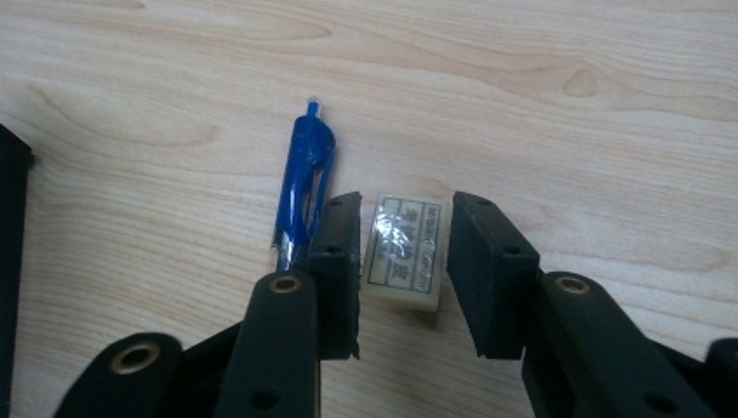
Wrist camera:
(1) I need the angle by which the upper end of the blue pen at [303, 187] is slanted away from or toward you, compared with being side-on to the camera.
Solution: Away by 26 deg.
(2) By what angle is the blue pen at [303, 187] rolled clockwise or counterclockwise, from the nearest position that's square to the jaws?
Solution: CW by 8 deg.
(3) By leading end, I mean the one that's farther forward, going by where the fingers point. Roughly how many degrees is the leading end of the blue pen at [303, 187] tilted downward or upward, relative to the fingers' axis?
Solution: Up by 49 deg.
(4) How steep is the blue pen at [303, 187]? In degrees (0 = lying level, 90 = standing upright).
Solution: 1 deg.
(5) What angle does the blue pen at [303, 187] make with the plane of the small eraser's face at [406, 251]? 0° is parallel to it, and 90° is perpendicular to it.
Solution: 1 deg.
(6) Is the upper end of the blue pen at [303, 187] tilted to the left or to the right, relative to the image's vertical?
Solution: Right.
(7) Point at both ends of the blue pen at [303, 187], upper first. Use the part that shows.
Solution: [320, 101] and [286, 272]
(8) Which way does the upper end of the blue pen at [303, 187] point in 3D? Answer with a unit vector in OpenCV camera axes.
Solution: (0.11, -0.91, 0.39)
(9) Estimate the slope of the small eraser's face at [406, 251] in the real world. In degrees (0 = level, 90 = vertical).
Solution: 2 deg.
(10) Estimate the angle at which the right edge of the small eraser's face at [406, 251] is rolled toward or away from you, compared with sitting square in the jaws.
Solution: Toward by 5 deg.
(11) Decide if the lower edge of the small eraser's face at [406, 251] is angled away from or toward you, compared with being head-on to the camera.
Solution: Toward.
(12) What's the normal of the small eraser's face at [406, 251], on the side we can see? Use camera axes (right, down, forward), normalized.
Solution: (-0.07, -0.39, -0.92)
